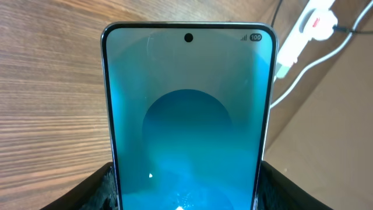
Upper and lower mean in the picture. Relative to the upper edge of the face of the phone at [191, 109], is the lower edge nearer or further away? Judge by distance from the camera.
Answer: Further away.
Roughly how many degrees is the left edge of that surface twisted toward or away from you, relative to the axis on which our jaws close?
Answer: 2° toward.
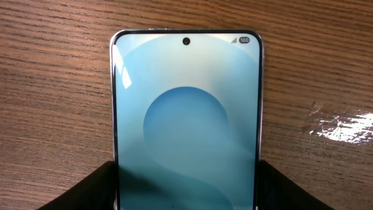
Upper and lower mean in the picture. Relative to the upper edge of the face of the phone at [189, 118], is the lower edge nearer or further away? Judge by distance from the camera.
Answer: Further away.
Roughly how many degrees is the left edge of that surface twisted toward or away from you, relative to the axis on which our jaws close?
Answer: 1° toward.
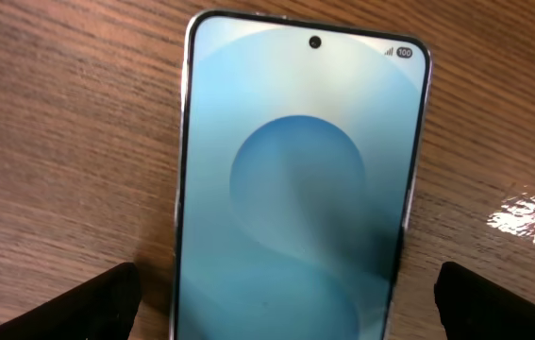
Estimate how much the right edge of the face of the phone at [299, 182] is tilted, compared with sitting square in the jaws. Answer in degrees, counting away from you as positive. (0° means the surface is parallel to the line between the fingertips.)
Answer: 6
